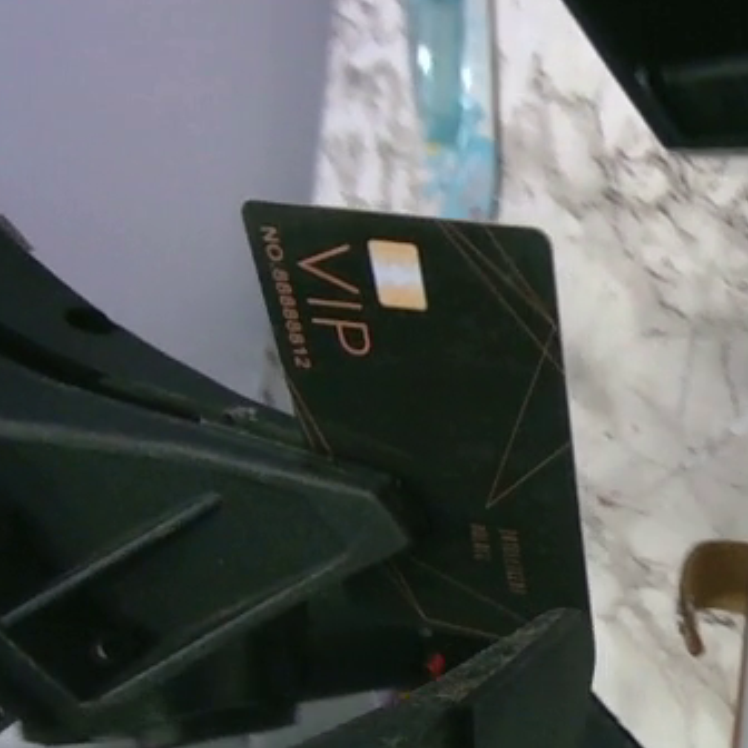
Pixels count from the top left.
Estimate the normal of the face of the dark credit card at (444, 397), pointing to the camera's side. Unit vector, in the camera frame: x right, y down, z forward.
[-0.53, 0.38, -0.76]
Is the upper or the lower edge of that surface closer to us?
upper
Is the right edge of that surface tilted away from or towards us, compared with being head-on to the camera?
towards
